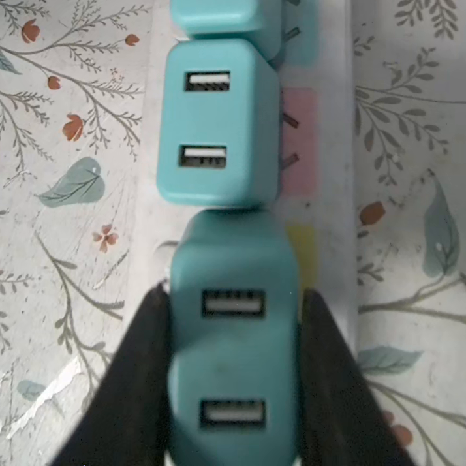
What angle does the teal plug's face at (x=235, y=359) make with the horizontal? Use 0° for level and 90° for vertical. 14 deg
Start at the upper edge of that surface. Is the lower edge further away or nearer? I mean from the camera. further away
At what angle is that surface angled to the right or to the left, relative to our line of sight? 2 deg left
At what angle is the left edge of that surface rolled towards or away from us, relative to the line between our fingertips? 2 deg away
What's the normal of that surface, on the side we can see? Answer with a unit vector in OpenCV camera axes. [-0.03, 0.15, -0.99]
